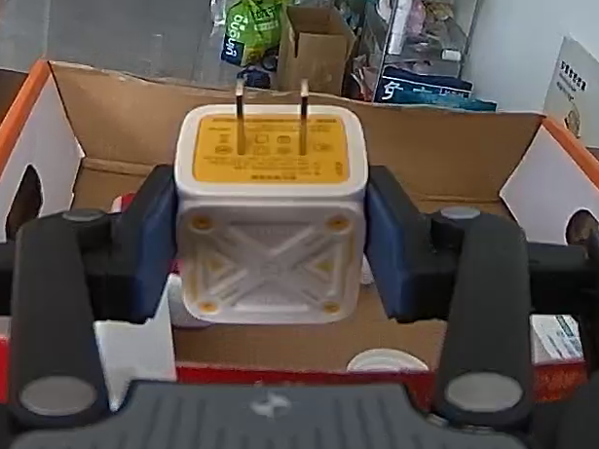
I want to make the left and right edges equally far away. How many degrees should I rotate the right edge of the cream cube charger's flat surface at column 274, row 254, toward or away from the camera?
Turn it 1 deg toward the camera.
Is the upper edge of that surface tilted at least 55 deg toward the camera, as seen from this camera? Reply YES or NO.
NO
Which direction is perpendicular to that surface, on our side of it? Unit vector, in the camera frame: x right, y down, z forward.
[0.05, 0.64, -0.77]
